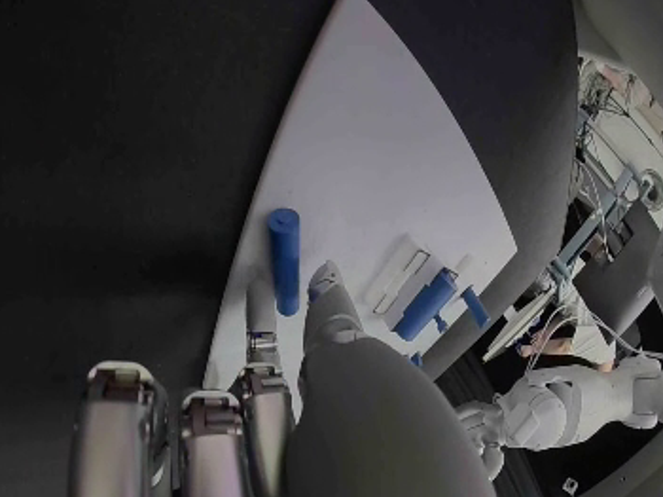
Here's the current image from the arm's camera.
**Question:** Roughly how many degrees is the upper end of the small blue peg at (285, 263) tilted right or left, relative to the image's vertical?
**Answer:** 3° left

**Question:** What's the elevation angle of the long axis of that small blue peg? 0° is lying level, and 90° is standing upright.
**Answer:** 5°

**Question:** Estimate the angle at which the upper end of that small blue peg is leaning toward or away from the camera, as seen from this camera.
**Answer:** 40° toward

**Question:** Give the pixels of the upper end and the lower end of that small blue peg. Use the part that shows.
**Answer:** (282, 208) and (288, 316)

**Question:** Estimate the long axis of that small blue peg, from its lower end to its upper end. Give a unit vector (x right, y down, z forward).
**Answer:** [0.08, -0.81, -0.59]

